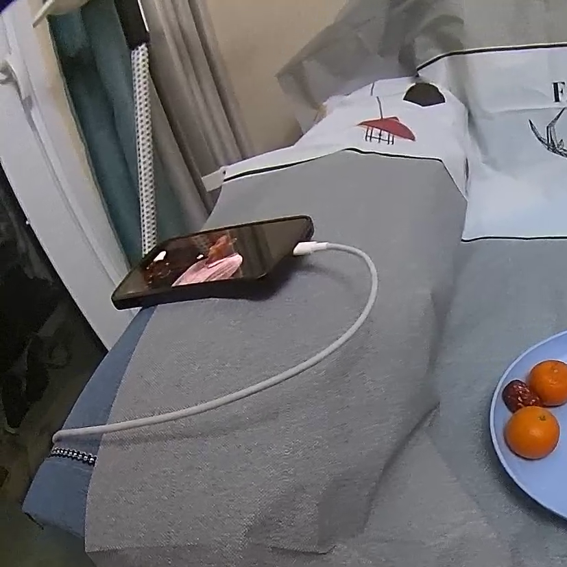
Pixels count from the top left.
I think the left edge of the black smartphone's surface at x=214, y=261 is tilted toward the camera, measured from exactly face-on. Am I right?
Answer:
No
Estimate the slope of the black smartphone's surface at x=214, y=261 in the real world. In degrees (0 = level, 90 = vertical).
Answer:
4 degrees
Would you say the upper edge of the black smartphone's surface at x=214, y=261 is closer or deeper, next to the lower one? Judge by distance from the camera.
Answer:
Deeper
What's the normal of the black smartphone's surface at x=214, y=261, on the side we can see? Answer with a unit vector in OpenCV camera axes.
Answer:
x=-0.35, y=-0.79, z=-0.50
